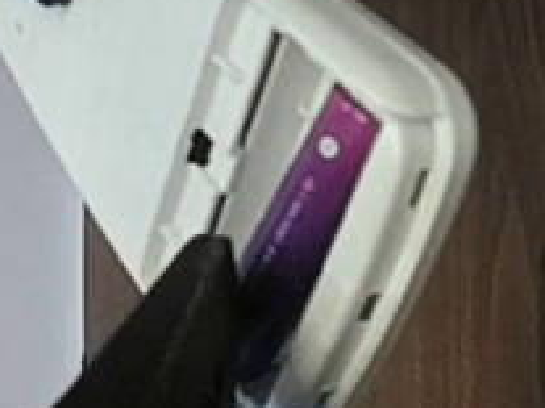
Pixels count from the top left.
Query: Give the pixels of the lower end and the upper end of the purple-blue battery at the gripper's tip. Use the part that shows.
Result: <237, 381> and <355, 93>
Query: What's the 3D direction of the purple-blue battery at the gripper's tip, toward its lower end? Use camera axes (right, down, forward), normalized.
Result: x=-0.31, y=0.80, z=0.51
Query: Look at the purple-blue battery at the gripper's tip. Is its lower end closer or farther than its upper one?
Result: Farther.
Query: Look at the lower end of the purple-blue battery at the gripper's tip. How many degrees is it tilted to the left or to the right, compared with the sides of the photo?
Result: Left by 22 degrees.
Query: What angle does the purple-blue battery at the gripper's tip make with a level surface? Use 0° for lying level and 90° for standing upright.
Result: 2 degrees.
